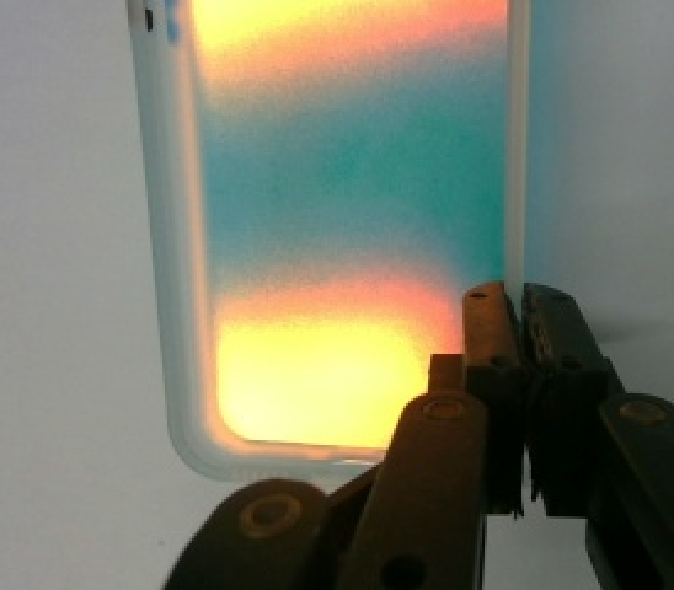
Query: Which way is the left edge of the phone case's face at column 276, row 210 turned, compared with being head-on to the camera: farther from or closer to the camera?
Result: farther
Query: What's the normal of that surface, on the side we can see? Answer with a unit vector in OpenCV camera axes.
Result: (-0.43, 0.17, -0.89)
